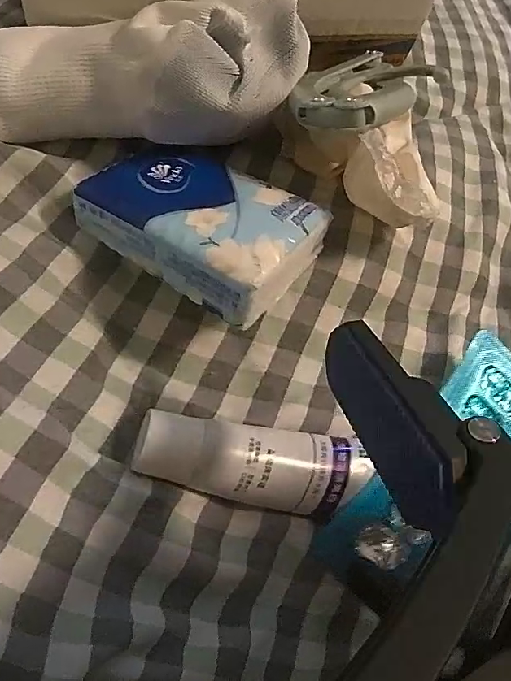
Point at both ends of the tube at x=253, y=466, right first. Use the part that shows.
x=371, y=483 and x=137, y=438
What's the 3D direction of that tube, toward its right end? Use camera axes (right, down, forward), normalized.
[0.94, 0.26, 0.24]
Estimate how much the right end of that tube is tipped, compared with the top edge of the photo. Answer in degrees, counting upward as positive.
-11
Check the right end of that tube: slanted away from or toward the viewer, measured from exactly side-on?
Away from the viewer.
